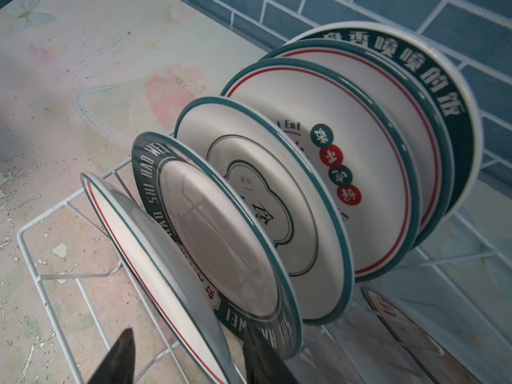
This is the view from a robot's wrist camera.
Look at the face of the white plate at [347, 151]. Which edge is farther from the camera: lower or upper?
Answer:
lower
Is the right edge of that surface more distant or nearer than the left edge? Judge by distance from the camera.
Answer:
nearer
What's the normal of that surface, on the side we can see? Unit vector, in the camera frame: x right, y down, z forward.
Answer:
[-0.54, 0.43, -0.73]
